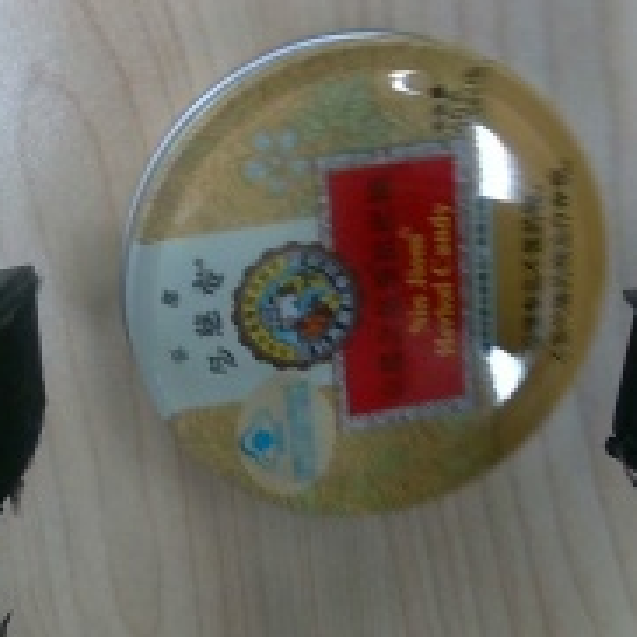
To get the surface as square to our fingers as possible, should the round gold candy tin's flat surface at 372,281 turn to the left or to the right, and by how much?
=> turn it 8 degrees left
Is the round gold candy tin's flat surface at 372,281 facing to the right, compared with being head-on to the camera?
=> yes
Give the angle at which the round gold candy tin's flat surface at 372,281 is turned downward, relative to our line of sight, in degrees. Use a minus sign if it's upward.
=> 17
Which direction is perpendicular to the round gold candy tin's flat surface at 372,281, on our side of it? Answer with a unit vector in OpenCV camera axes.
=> [0.22, 0.32, -0.92]
